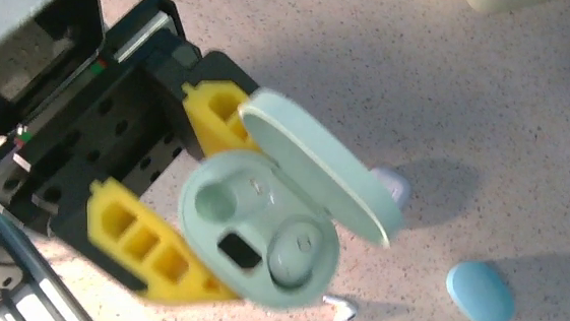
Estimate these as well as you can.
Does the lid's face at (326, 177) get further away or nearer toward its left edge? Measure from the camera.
Further away
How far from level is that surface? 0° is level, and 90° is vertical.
88°
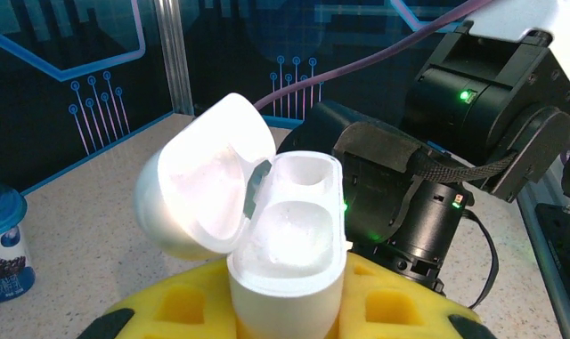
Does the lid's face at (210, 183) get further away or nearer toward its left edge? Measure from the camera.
Nearer
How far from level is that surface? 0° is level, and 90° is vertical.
55°
